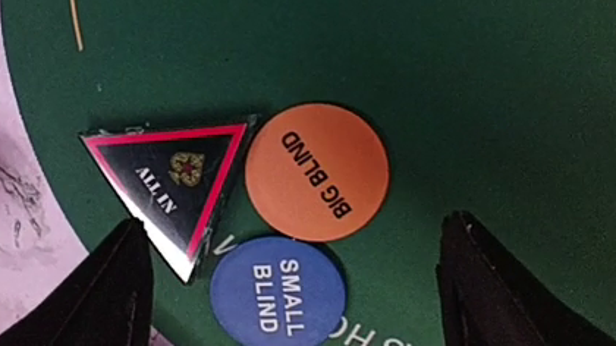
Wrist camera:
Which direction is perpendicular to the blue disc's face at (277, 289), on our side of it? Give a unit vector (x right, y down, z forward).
[-0.07, 0.17, -0.98]
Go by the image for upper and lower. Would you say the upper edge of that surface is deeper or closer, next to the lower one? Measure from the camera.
closer
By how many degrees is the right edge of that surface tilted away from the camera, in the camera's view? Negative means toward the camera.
-8
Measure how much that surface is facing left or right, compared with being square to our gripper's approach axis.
left by 7 deg
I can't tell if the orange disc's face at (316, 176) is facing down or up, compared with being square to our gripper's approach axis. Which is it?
up
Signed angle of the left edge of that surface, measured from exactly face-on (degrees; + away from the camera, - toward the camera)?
3
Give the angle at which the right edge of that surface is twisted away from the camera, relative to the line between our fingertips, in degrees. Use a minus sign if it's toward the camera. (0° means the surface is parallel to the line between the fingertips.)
-6
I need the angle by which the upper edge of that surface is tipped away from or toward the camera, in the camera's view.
toward the camera by 9 deg
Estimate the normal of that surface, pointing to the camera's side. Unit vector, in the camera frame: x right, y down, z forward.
[-0.07, 0.15, -0.99]
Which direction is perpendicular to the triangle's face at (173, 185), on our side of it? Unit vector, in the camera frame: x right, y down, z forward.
[-0.07, 0.17, -0.98]
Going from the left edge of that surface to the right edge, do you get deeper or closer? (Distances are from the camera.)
closer
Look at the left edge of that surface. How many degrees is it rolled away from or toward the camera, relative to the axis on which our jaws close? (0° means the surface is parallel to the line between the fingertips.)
away from the camera by 6 deg
